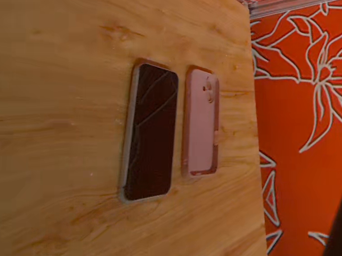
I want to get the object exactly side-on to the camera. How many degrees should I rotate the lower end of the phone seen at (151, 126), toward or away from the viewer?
Turn it 9° away from the viewer
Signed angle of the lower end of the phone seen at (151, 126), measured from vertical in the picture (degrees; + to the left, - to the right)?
5
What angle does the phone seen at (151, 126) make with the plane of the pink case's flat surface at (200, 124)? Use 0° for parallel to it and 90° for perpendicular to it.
0°
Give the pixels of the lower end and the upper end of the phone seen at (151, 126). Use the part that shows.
(144, 199) and (157, 61)
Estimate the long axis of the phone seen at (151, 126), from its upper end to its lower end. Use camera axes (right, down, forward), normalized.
[0.02, 0.99, -0.15]
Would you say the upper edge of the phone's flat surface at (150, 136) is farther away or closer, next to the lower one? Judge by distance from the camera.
Farther away
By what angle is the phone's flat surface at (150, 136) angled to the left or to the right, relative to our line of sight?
51° right
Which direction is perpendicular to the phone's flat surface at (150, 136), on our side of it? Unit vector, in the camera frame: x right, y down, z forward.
[0.80, -0.11, -0.59]
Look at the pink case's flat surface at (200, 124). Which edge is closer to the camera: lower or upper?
Lower
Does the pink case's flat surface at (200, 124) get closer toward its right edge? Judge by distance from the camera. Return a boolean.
False
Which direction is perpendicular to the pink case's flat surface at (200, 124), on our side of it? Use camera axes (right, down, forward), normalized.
[0.80, -0.10, -0.59]
